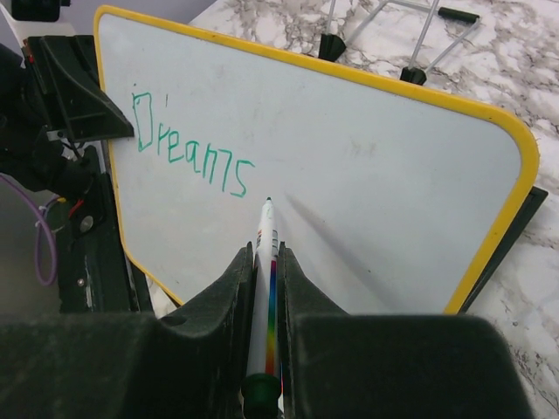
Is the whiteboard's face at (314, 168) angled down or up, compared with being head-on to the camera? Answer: Down.
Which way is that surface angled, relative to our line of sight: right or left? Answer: Left.
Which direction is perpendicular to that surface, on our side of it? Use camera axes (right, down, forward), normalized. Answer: x=-0.63, y=0.32, z=-0.71
